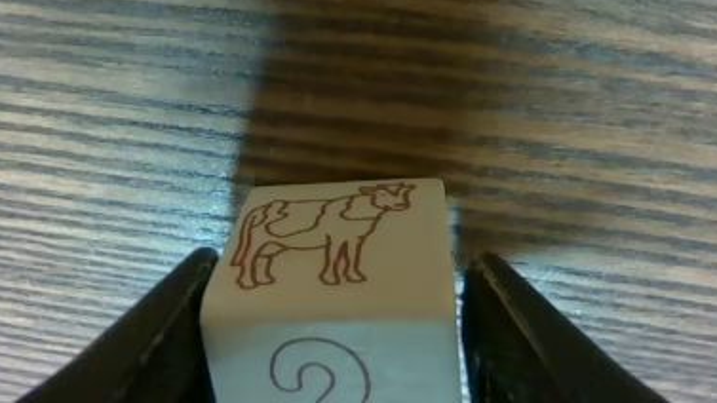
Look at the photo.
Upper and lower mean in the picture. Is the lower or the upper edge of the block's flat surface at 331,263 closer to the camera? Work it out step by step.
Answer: Normal (right, down, forward): (-0.10, -0.81, -0.58)
Result: lower
